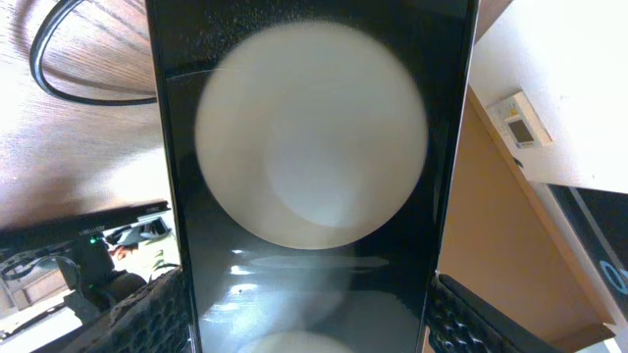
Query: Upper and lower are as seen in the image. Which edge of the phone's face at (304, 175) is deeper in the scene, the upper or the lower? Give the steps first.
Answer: Normal (right, down, forward): [0.05, 0.29, -0.96]
Result: lower
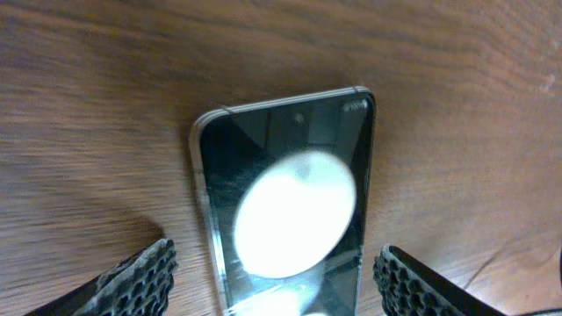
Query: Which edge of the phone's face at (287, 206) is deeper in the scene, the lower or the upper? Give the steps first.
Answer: Normal (right, down, forward): [0.45, 0.34, -0.82]
Result: lower
